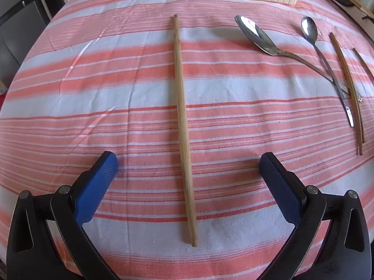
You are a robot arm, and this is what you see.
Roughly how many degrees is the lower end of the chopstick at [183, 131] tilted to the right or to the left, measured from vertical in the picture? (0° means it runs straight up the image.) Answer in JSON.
{"direction": "right", "degrees": 5}

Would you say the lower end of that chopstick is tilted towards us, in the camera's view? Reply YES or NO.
YES

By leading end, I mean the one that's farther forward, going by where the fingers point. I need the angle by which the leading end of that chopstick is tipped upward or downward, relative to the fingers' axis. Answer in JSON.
{"direction": "up", "degrees": 43}

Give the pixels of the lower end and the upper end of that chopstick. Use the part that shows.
[193, 246] and [175, 14]

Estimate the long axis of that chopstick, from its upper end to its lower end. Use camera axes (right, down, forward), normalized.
(0.08, 0.94, -0.34)

